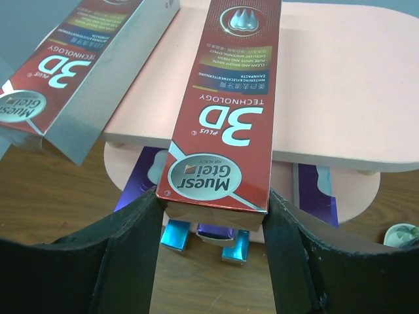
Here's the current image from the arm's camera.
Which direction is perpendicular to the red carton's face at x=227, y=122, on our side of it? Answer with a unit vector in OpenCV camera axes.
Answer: (-0.08, -0.47, -0.88)
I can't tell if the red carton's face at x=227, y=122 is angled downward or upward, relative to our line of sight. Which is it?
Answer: Upward.
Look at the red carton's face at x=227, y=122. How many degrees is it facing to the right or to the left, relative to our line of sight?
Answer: 1° to the left.
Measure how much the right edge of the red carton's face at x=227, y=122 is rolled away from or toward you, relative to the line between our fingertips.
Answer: 3° toward me.
